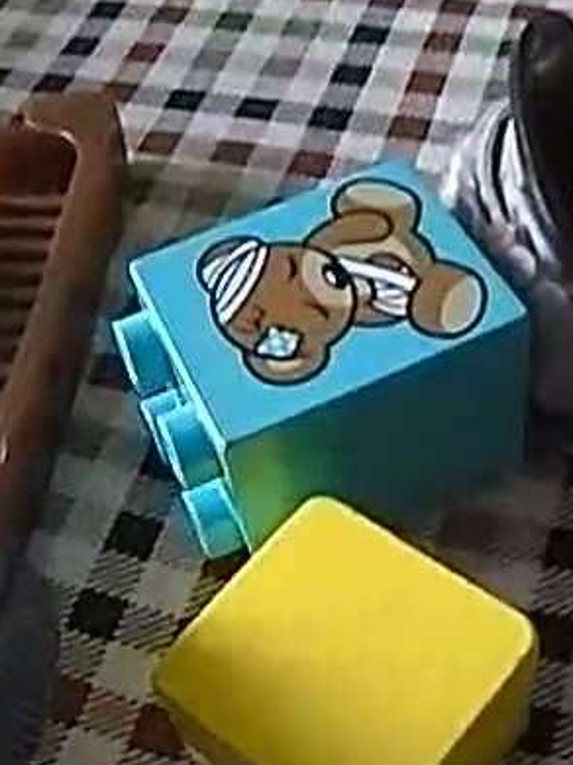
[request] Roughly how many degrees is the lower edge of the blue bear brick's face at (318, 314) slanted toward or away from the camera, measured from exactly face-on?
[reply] Toward the camera by 41 deg
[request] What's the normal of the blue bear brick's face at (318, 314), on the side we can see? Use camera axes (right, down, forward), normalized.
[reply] x=-0.13, y=-0.61, z=-0.78
